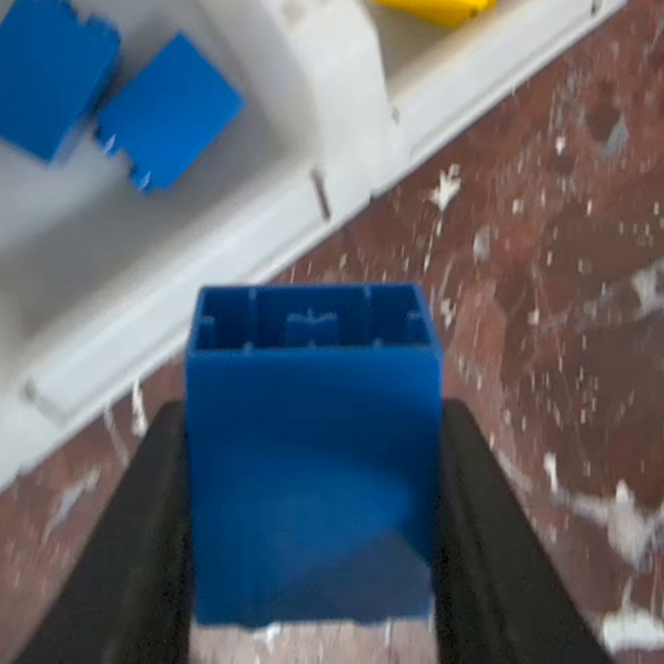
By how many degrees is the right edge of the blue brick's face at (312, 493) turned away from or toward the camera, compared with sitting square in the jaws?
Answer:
3° away from the camera.
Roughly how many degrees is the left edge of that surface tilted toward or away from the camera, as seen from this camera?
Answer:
4° toward the camera.
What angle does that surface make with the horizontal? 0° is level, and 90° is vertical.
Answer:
21°.
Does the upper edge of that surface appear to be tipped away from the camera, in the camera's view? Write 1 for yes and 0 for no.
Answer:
0
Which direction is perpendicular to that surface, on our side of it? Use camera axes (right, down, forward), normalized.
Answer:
(0.08, 0.48, -0.88)
